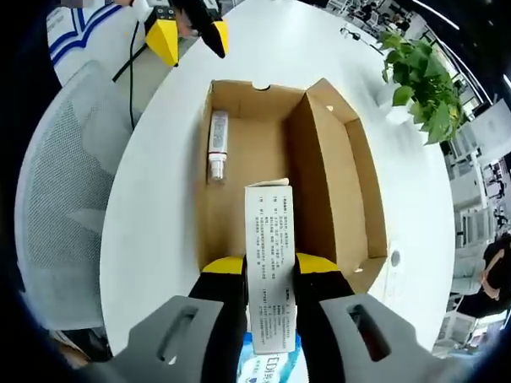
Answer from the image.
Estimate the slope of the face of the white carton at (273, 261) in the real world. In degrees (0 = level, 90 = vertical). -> 12°
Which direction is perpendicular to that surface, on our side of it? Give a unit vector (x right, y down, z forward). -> (-0.01, -0.21, -0.98)
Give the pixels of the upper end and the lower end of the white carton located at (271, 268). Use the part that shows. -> (268, 179) and (274, 353)
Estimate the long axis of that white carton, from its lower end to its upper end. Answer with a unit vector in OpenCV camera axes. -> (-0.01, -0.98, 0.20)
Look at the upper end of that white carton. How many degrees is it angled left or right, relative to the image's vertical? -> 2° left
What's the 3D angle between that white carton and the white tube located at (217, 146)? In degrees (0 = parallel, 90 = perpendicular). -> 2°
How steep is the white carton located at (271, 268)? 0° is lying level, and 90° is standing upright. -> 3°
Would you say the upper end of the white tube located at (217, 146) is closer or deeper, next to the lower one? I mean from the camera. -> deeper
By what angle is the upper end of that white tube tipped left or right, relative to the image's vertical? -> 4° right
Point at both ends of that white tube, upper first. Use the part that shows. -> (220, 111) and (216, 180)
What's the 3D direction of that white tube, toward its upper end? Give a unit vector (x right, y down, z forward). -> (-0.03, -0.98, 0.17)
